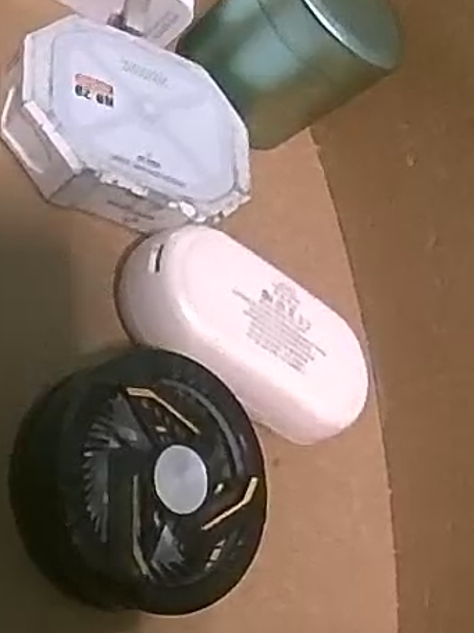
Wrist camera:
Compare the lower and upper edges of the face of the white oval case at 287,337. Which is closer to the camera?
Lower
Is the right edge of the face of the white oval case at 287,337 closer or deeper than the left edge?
Deeper
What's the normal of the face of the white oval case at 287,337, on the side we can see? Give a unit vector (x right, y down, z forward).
(0.62, -0.27, -0.74)
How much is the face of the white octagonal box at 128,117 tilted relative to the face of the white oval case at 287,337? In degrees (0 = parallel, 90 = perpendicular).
2 deg
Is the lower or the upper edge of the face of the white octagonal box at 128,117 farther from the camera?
Upper
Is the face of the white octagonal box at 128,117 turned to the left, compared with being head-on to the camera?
No
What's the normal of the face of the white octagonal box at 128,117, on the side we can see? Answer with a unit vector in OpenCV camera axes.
(0.60, -0.25, -0.76)
